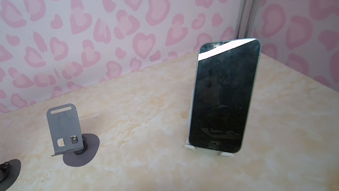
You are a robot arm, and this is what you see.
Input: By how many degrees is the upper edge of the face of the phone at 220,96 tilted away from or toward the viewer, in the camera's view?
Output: Toward by 4 degrees.
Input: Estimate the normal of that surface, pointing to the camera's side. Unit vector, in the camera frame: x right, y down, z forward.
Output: x=-0.19, y=0.05, z=-0.98
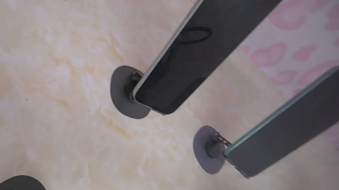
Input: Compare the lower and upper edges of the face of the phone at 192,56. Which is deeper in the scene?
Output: Lower.
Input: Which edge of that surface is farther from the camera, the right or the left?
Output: Right.
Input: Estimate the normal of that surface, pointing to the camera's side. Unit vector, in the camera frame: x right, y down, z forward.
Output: x=0.33, y=0.52, z=-0.79
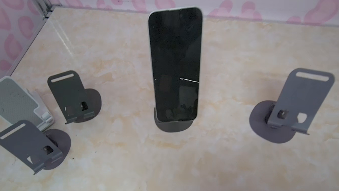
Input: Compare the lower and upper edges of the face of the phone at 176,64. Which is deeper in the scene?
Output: Lower.
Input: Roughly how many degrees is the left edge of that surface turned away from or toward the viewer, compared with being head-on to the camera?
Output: Toward by 2 degrees.
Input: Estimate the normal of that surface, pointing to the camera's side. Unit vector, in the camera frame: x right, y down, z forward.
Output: x=0.00, y=0.37, z=-0.93
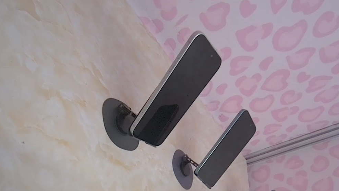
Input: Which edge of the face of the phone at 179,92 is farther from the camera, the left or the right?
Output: Right.
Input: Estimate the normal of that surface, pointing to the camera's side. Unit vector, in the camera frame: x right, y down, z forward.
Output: x=0.51, y=0.49, z=-0.70
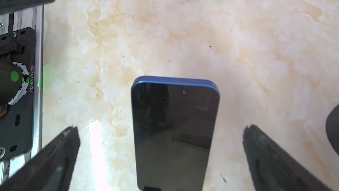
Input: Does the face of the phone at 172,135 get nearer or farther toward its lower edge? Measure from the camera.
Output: Farther.
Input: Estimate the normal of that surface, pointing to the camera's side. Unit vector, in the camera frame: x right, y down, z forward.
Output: x=-0.04, y=0.68, z=-0.73
